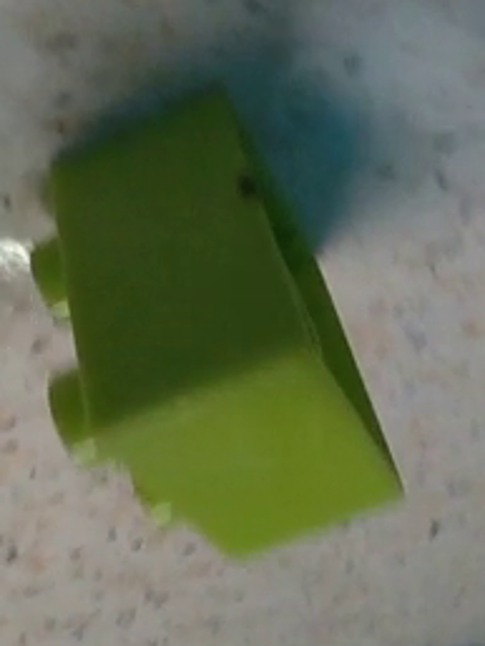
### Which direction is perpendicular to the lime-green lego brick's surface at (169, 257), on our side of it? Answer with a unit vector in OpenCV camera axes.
[-0.29, -0.49, -0.82]

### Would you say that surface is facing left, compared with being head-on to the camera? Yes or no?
yes

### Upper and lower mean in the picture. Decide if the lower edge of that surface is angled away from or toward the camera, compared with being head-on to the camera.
toward

